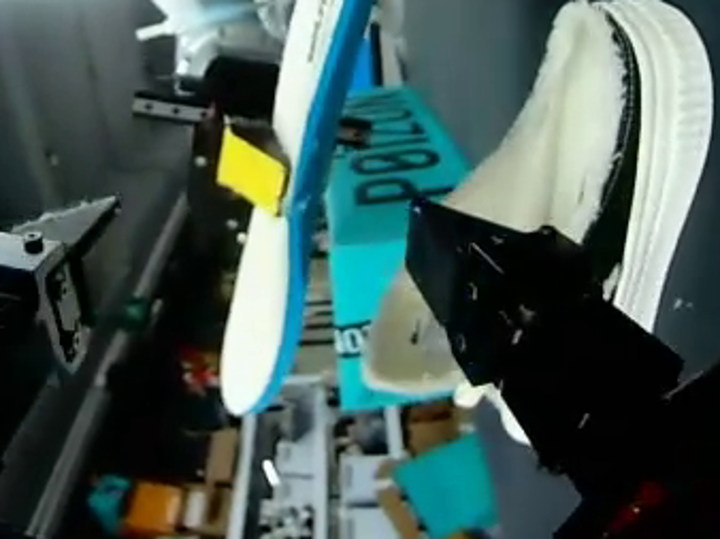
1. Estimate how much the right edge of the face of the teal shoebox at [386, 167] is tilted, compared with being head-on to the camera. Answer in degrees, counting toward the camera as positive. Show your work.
Normal (right, down, forward): [-0.04, -0.74, -0.67]
Result: 4
